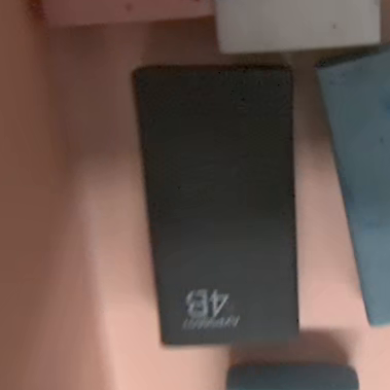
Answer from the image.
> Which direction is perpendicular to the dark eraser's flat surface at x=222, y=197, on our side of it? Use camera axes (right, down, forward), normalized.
[-0.09, 0.32, -0.94]
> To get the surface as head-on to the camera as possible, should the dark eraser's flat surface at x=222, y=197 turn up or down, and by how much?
Turn it up by 19 deg
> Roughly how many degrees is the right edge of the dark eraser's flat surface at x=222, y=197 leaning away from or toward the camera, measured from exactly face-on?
Toward by 3 deg
